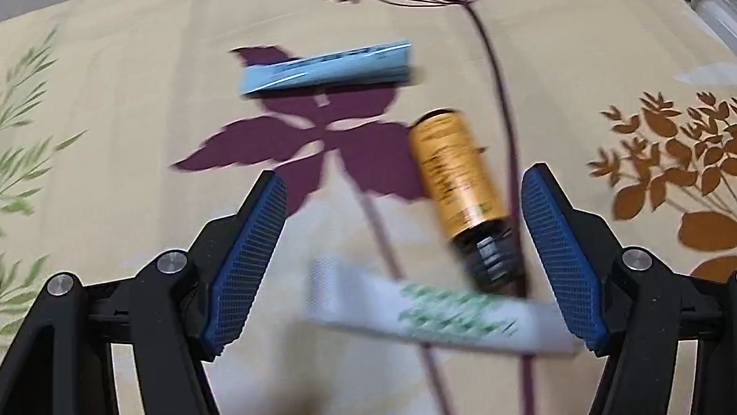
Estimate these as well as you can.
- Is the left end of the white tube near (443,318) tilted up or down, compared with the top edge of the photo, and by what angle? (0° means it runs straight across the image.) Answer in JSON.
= {"direction": "up", "degrees": 9}
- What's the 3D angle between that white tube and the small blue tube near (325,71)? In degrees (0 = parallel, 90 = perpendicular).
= 16°
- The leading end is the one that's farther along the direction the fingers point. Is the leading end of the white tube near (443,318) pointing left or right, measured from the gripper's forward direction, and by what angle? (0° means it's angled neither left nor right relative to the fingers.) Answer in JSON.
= {"direction": "left", "degrees": 74}
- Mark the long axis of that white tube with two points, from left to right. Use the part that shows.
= (306,286) and (582,332)
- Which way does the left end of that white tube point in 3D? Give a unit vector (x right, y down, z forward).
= [-0.94, -0.18, 0.27]
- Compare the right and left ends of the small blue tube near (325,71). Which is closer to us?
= the right end
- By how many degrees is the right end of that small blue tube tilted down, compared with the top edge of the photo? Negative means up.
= -6
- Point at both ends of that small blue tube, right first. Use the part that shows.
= (412,61) and (237,81)
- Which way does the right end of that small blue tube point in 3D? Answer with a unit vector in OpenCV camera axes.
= [0.98, -0.07, -0.16]
